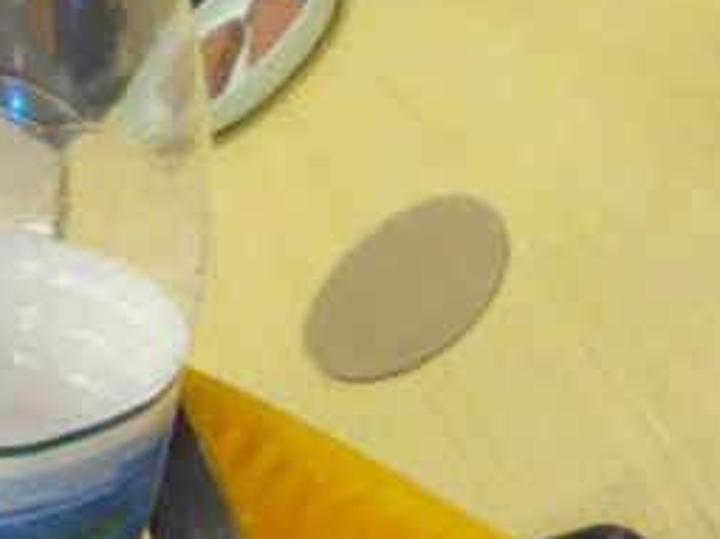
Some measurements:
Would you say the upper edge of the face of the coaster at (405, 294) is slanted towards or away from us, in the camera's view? Away from us.
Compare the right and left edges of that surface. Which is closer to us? The right edge.
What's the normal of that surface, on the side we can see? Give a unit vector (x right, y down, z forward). x=-0.52, y=-0.60, z=-0.61
